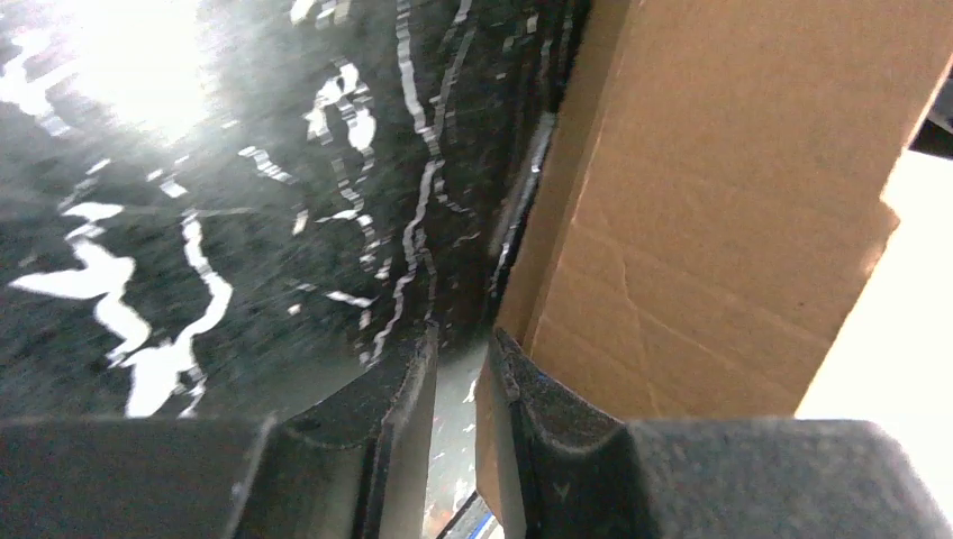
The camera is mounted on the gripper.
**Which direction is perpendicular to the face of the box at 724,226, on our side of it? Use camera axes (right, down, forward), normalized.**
[-0.62, 0.16, -0.77]

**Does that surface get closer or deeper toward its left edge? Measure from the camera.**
Deeper.

